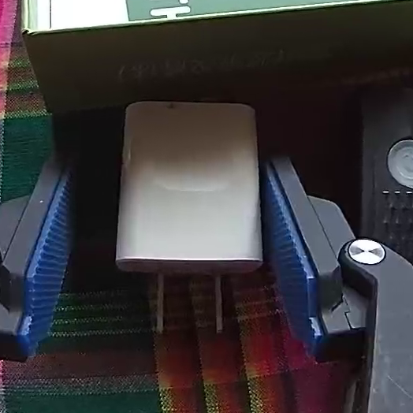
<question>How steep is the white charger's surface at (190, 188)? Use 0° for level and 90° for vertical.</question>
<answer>3°.</answer>
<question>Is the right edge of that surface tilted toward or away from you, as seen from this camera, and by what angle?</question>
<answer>4° away from me.</answer>
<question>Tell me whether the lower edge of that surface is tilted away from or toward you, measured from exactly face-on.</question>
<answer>Toward me.</answer>
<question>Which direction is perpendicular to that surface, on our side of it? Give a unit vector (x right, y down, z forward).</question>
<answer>x=0.09, y=-0.36, z=-0.93</answer>
